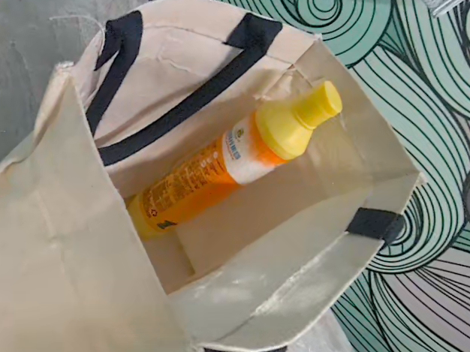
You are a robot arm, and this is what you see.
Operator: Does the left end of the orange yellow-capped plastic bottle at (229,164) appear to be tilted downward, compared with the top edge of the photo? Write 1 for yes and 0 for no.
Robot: 1
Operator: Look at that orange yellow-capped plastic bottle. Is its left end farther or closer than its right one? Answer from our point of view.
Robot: farther
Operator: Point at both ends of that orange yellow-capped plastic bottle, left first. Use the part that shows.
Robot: (134,226) and (339,93)
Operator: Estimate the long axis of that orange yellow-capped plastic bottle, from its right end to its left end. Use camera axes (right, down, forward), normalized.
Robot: [-0.77, 0.48, 0.43]
